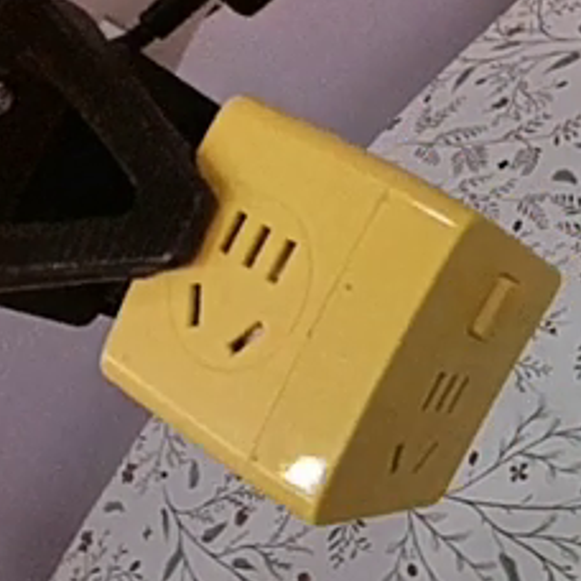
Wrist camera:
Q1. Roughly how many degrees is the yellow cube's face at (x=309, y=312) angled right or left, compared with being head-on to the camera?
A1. 29 deg left

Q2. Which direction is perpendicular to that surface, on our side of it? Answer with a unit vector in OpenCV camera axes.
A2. x=-0.50, y=-0.17, z=-0.85

